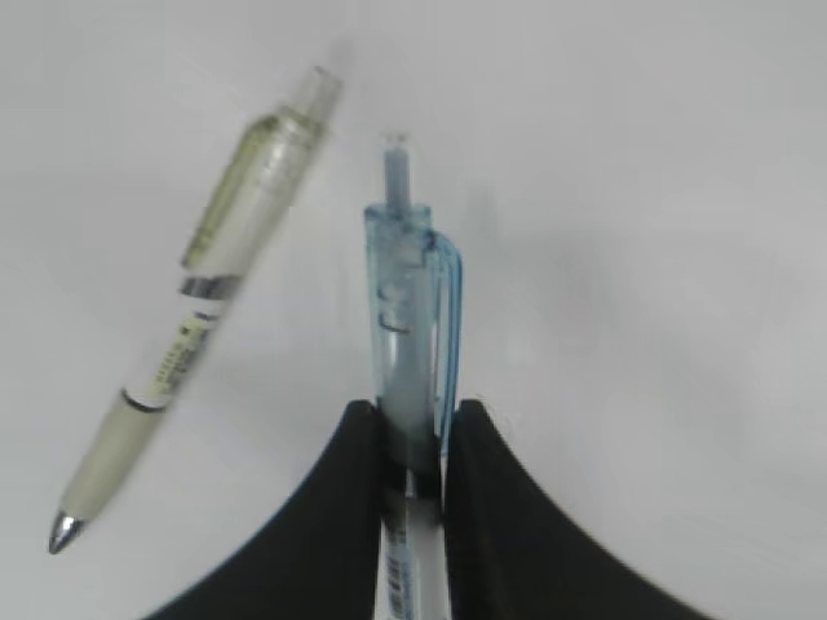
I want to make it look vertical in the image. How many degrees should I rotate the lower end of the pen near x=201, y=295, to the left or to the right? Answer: Turn it to the right by 28 degrees.
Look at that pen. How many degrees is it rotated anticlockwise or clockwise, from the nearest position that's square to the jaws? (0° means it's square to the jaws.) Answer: Clockwise by 31 degrees.
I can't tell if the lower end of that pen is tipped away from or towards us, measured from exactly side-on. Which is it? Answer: Away from us.
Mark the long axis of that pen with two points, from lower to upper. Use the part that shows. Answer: x=62, y=557 and x=321, y=67
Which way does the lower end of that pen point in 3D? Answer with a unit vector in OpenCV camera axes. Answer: (-0.51, 0.83, 0.23)
